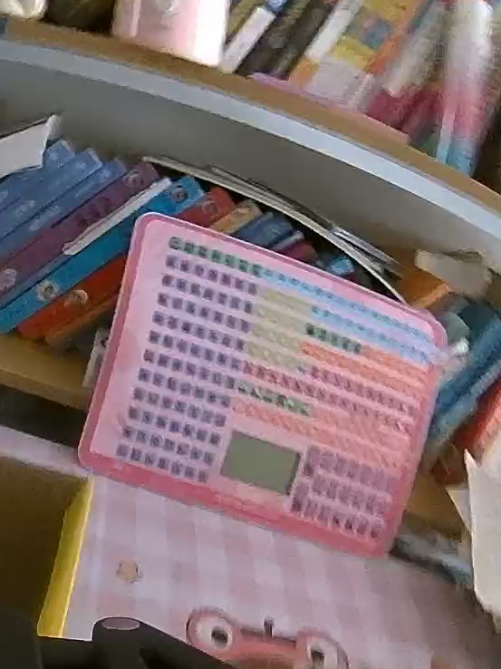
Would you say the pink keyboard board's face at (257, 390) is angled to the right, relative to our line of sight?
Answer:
yes
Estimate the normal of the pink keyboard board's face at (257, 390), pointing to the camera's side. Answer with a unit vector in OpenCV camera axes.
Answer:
(0.29, -0.04, -0.96)
